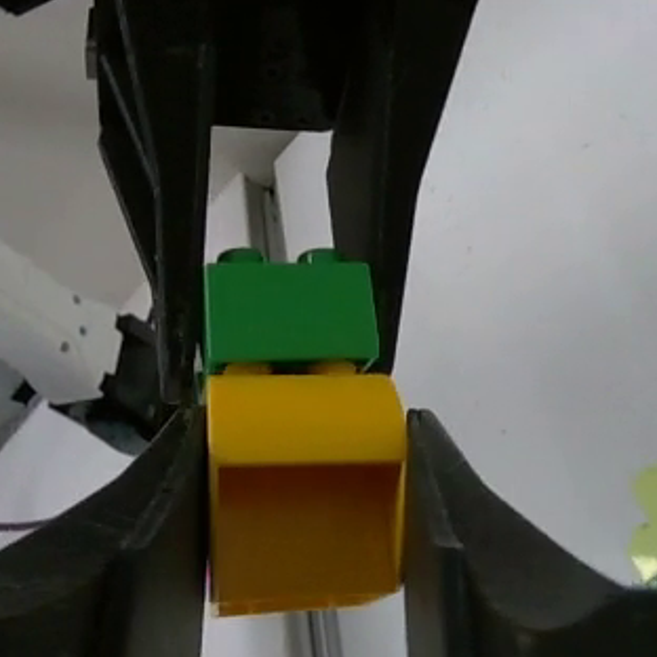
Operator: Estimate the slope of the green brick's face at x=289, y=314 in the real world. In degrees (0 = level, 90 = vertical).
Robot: 65 degrees
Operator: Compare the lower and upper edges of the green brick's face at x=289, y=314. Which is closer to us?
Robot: Lower
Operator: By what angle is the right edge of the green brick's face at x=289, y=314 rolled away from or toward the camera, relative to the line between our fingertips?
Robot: 15 degrees away
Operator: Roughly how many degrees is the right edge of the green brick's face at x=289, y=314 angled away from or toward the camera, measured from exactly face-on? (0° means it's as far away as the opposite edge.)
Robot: 12 degrees away
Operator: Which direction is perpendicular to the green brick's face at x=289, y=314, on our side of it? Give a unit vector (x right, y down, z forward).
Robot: [0.24, -0.32, -0.92]
